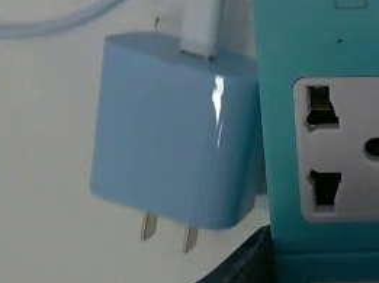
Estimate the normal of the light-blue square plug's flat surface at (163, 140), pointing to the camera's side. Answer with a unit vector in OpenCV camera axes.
(-0.47, 0.24, -0.85)
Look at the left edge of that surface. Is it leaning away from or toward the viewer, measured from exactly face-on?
Away
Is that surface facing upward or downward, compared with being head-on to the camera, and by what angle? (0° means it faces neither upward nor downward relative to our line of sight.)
Down by 16 deg
